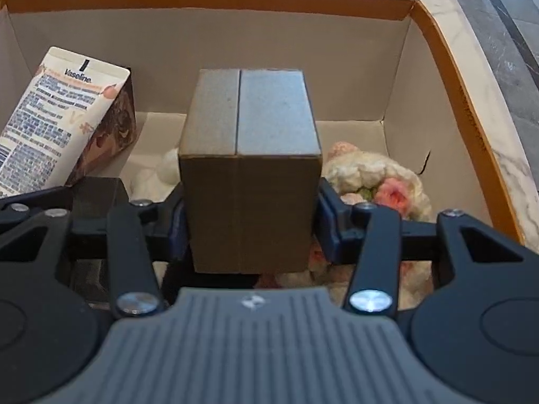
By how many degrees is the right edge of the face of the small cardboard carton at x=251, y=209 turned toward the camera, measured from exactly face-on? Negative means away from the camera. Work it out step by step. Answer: Normal (right, down, forward): [0.03, 0.65, -0.76]
Result: 0
